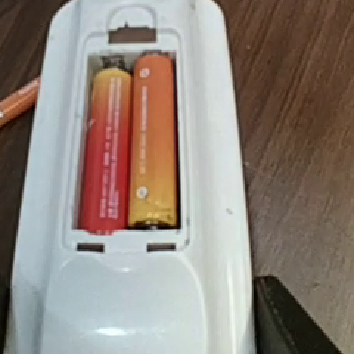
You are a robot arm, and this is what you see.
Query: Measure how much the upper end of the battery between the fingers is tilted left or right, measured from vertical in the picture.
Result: 1° right
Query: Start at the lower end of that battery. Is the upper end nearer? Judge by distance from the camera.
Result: nope
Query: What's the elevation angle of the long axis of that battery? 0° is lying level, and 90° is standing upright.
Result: 6°
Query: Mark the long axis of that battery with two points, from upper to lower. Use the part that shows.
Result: [155, 53] and [153, 228]
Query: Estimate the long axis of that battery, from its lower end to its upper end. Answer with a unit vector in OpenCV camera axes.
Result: x=-0.02, y=-0.90, z=0.44
